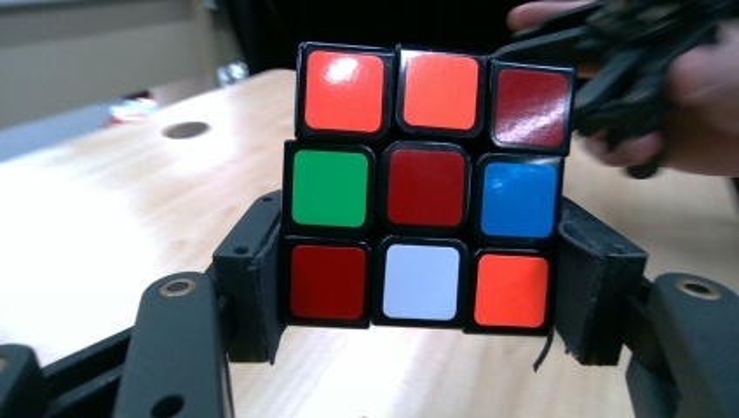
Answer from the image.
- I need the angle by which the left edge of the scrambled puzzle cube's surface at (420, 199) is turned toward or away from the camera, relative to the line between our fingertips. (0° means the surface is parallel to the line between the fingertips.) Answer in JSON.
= {"direction": "none", "degrees": 0}
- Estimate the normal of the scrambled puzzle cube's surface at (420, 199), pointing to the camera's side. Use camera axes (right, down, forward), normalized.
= (-0.01, 0.04, -1.00)
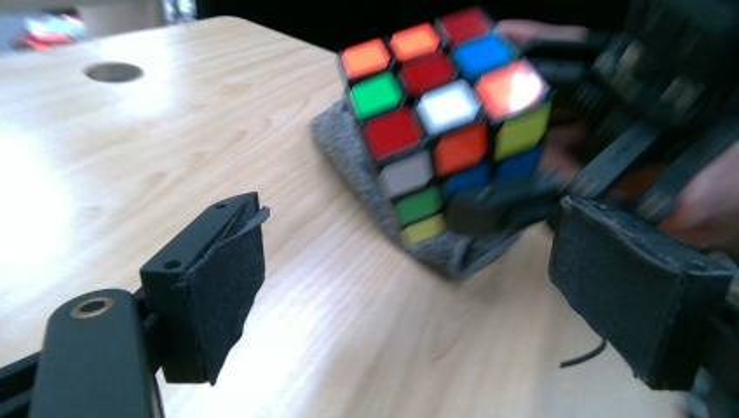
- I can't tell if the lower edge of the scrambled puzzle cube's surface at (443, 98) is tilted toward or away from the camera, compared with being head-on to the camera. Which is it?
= toward
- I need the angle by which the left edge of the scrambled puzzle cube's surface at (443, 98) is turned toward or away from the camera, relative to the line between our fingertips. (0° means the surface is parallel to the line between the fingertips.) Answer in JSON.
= {"direction": "away", "degrees": 8}
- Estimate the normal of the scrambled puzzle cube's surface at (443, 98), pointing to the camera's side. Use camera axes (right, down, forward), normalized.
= (-0.14, -0.46, -0.88)
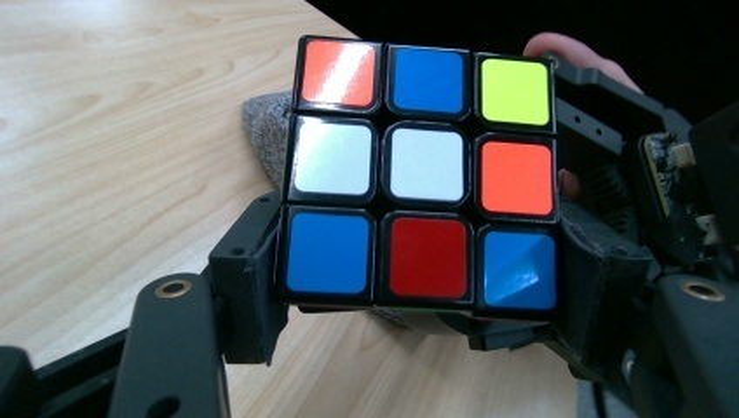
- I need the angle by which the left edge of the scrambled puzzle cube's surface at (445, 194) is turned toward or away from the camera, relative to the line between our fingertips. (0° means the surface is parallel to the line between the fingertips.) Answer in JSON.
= {"direction": "toward", "degrees": 1}
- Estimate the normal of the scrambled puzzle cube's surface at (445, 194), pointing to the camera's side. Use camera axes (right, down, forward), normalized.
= (0.01, -0.10, -0.99)
